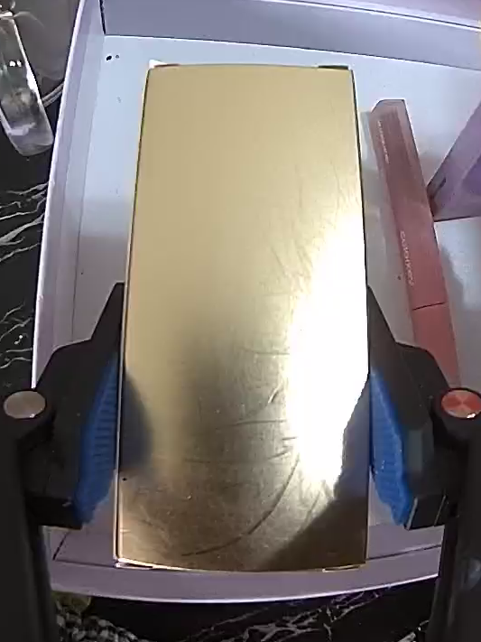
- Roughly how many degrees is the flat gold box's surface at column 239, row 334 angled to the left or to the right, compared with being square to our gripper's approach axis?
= left by 1 deg
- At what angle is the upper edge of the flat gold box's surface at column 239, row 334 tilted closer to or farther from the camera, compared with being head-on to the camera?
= farther by 3 deg
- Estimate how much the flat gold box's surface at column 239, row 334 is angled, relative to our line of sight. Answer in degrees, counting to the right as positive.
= 1
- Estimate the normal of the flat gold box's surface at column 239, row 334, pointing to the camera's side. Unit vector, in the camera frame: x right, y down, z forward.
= x=0.01, y=-0.08, z=-1.00
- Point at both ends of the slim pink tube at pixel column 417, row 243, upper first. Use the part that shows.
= column 383, row 100 and column 443, row 388
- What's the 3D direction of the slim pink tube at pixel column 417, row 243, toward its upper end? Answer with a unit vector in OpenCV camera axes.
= x=-0.11, y=-0.99, z=0.13
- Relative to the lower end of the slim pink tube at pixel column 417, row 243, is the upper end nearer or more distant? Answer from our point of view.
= more distant
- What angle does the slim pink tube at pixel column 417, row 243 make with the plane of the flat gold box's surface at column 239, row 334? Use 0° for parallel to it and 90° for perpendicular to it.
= 3 deg
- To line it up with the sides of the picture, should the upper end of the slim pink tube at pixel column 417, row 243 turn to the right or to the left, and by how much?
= turn it right by 12 deg
